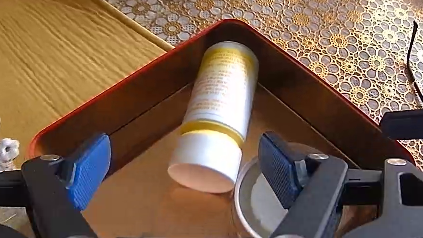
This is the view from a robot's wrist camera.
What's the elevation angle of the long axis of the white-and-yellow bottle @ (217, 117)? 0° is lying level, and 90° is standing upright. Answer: 2 degrees
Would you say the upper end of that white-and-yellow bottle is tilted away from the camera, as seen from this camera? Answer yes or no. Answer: Yes
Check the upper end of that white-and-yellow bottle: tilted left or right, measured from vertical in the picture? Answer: Right
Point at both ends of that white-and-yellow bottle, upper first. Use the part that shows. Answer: (237, 42) and (196, 190)
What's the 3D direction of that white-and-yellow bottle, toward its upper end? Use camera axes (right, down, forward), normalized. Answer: [0.24, -0.85, 0.48]
